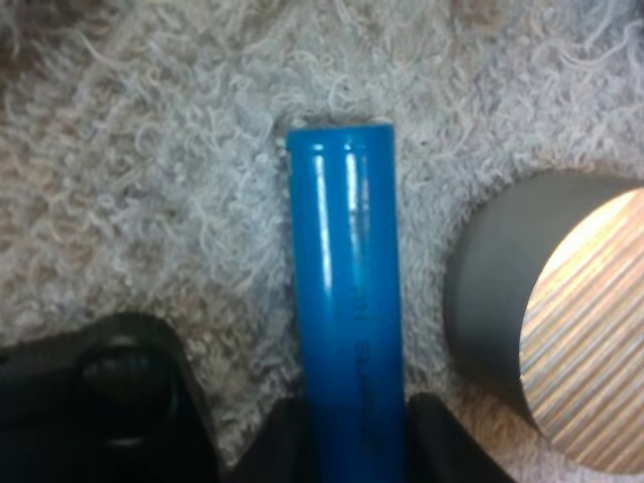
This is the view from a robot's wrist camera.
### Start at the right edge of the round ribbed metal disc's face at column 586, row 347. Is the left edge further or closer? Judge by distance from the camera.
Closer.

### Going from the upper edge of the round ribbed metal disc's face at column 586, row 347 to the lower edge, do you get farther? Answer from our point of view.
Yes.

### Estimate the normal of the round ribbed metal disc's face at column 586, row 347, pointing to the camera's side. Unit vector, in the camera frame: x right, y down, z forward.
[0.19, 0.18, -0.97]

